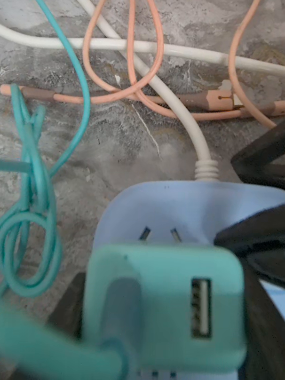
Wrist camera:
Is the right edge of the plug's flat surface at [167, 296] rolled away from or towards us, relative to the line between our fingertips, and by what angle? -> Away from us by 4°
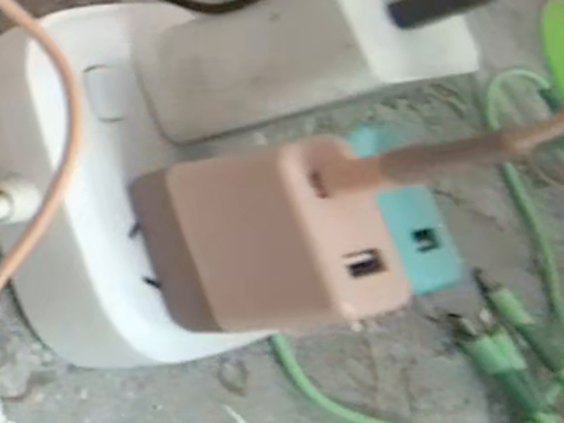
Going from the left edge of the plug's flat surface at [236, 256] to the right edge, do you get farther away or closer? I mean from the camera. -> Closer
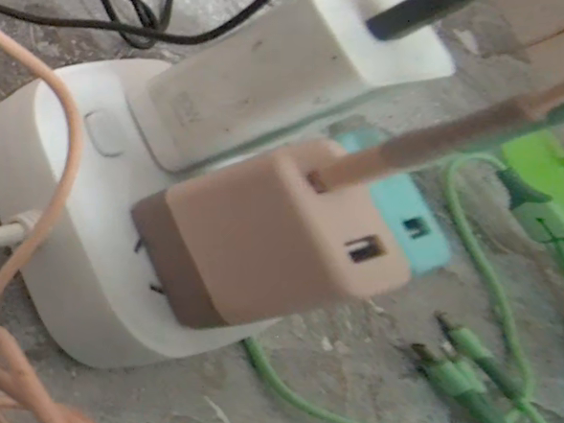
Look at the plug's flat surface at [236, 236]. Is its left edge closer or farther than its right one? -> Farther
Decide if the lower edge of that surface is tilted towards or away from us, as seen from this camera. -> Away from us
